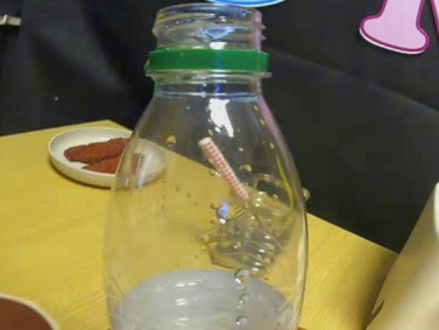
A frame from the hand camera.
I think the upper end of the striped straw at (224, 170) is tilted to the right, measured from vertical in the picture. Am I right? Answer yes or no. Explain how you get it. Ends: upper (202, 139); lower (247, 202)
Result: no
